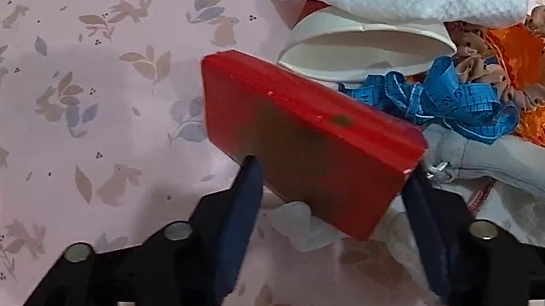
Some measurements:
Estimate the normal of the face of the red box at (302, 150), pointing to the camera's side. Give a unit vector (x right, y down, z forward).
x=-0.65, y=0.52, z=-0.55

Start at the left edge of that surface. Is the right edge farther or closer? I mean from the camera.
closer

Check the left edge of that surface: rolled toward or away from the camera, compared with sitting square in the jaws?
away

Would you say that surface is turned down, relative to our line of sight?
yes

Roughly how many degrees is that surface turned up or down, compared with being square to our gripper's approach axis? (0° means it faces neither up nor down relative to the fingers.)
11° down

